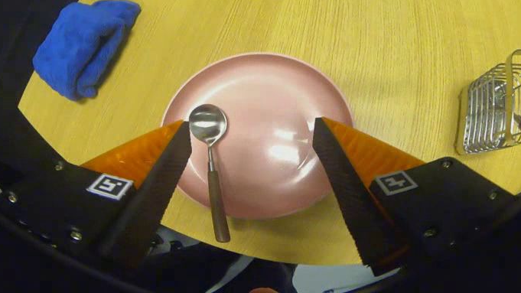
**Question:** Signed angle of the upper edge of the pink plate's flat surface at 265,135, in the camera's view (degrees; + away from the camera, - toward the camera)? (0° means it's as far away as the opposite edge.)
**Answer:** 4

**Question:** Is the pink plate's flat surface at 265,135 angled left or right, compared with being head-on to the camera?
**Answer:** left

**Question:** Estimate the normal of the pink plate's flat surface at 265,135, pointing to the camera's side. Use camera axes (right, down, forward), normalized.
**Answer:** (-0.20, -0.02, -0.98)

